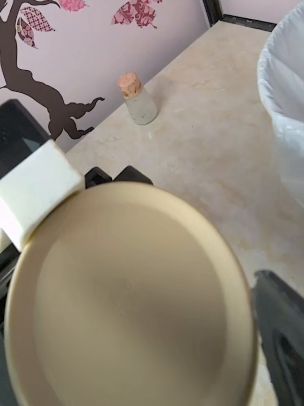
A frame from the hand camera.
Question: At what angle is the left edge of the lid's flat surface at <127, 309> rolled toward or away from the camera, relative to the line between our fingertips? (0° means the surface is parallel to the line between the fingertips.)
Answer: 7° away from the camera

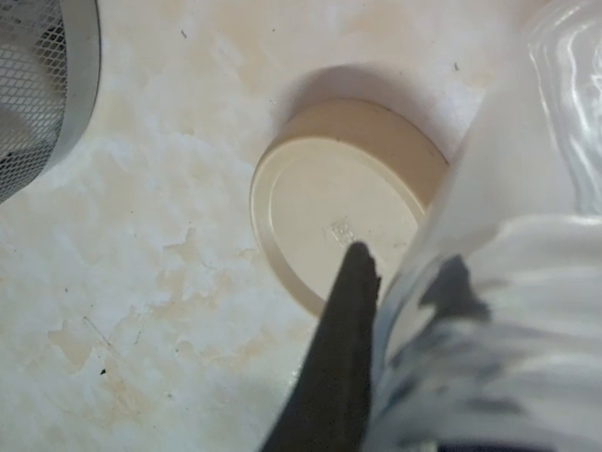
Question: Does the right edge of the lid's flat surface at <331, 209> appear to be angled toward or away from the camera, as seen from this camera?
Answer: toward the camera

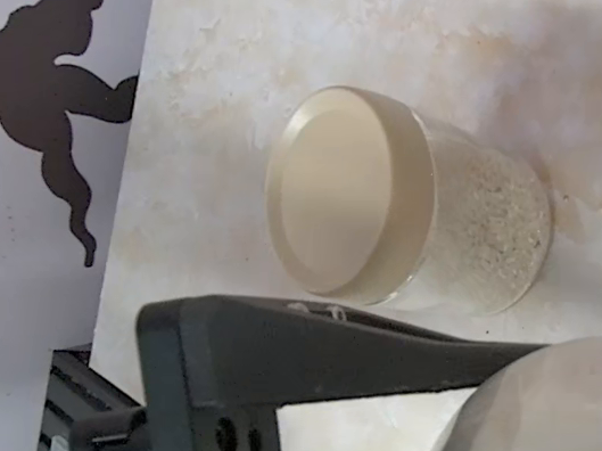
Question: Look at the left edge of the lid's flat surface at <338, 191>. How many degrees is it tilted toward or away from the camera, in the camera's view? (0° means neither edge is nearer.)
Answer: 48° away from the camera

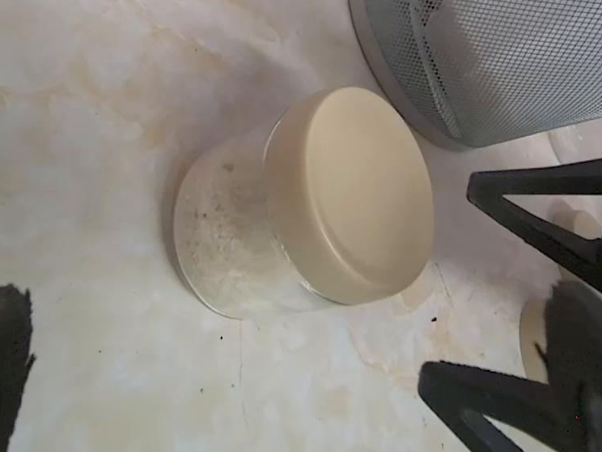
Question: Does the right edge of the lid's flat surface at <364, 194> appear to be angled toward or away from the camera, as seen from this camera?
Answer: away from the camera

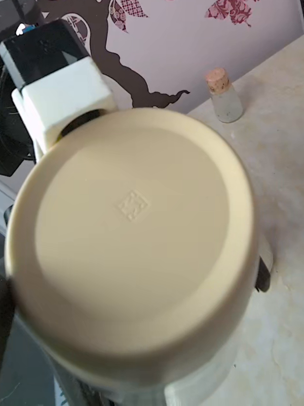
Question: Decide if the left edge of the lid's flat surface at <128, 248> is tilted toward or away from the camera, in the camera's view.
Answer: away from the camera

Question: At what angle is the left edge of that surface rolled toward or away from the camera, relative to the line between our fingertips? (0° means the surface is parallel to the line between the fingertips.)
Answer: 6° away from the camera

